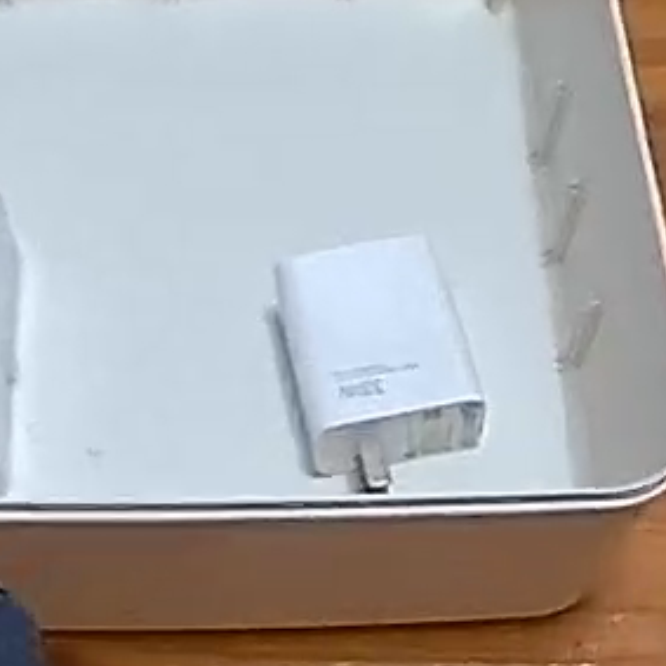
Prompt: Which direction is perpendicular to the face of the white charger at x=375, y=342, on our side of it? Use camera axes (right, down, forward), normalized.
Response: (0.00, -0.55, -0.84)

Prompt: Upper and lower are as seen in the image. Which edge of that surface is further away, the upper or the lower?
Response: Upper.

